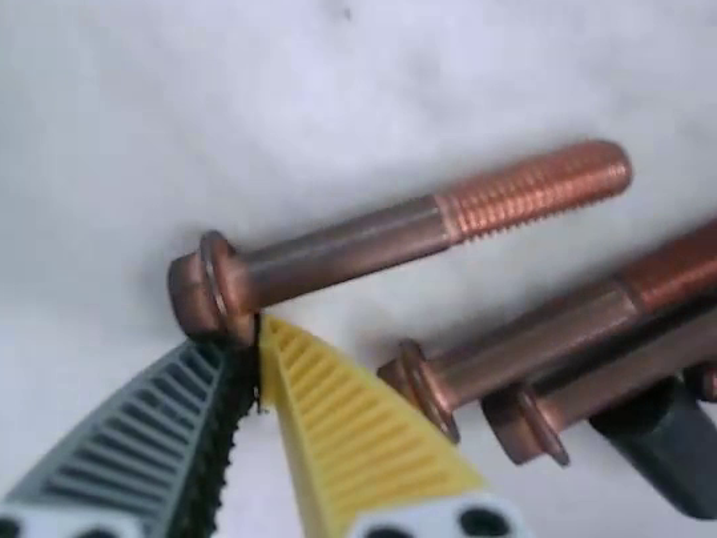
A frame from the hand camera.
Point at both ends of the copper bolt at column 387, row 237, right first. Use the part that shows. column 627, row 158 and column 173, row 308
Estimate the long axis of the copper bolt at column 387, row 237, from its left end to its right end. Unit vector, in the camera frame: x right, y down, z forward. (0.95, -0.32, 0.02)
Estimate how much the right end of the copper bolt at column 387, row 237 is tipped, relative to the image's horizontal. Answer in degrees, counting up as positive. 18
